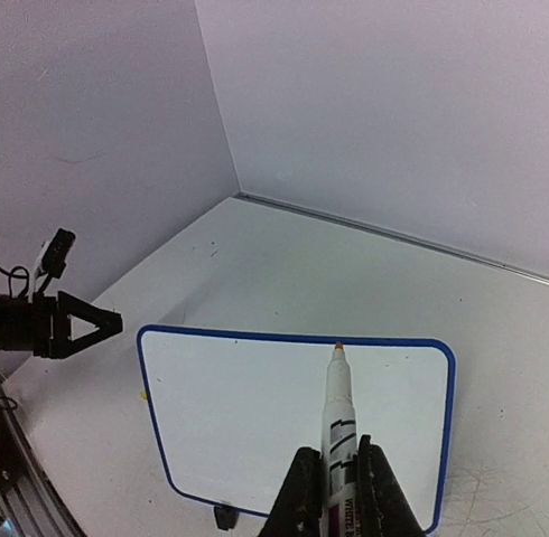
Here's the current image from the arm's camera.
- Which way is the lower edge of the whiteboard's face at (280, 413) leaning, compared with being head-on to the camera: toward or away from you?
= away
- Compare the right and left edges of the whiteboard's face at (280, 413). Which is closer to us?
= right
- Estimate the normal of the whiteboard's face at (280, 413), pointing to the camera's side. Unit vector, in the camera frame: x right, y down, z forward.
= (-0.35, 0.16, -0.92)
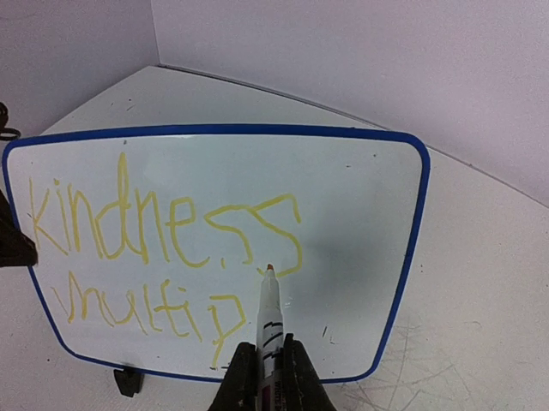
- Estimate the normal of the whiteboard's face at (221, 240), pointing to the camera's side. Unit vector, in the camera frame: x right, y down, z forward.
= (0.00, 0.34, -0.94)
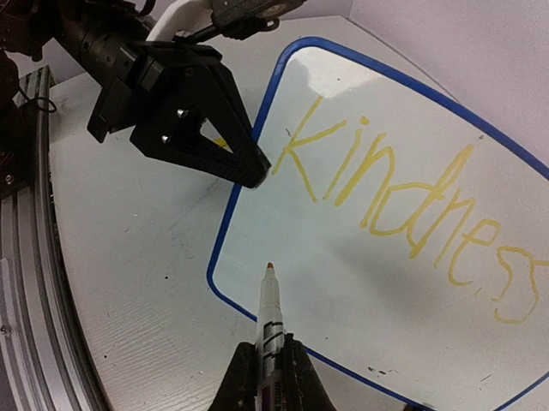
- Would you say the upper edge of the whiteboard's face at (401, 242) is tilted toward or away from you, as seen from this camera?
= toward
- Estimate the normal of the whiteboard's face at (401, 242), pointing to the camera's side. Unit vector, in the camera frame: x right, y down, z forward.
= (-0.41, 0.34, -0.85)
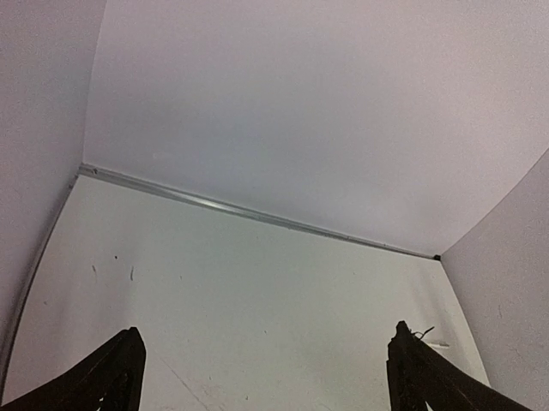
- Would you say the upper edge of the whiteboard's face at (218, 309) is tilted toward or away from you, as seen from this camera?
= away
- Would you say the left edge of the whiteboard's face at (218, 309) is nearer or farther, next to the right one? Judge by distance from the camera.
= nearer
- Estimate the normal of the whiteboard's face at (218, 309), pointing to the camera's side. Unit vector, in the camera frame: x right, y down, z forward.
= (0.44, -0.67, -0.60)
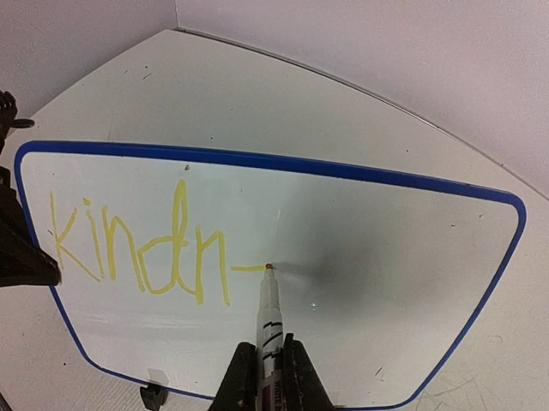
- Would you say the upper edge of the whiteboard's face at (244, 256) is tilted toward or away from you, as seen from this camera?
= toward
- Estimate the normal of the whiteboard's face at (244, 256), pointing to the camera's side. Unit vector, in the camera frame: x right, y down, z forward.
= (-0.06, 0.44, -0.90)
